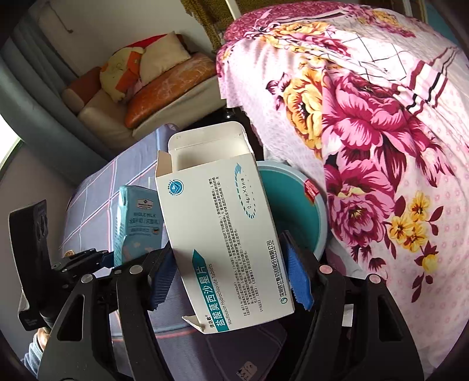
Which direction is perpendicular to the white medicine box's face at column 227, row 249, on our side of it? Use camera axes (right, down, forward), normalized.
x=0.03, y=-0.13, z=-0.99

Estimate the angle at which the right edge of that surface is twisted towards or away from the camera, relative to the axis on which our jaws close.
Away by 1°

